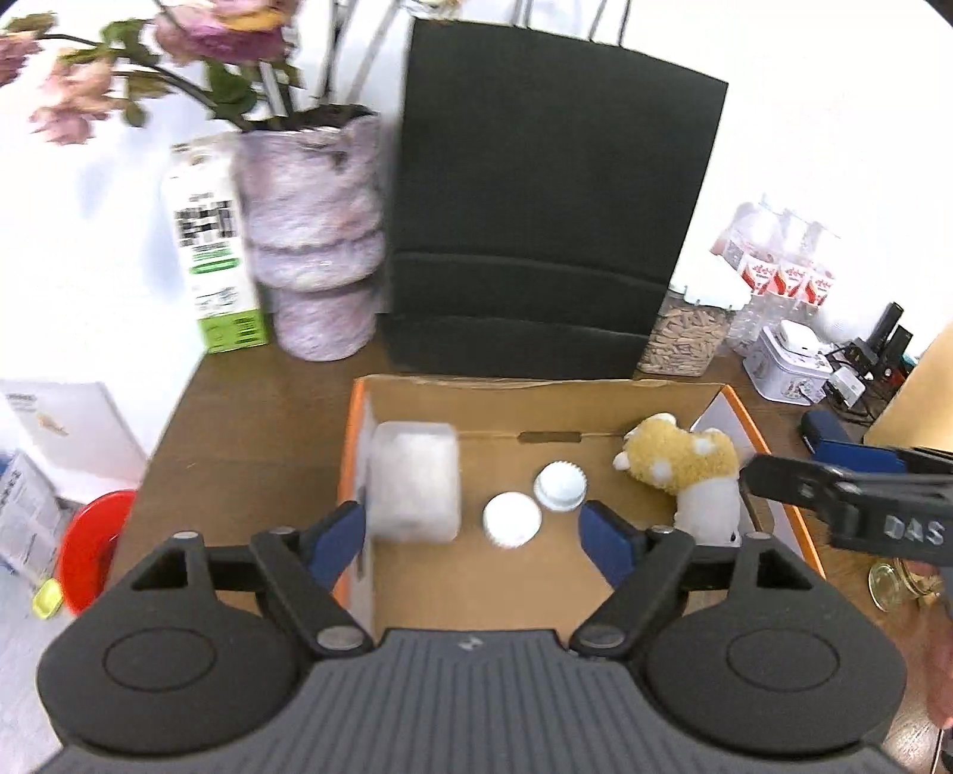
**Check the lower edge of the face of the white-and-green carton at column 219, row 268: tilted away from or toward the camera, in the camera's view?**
away

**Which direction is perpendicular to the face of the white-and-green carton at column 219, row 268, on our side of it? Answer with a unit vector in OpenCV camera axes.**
[0.27, 0.67, -0.69]

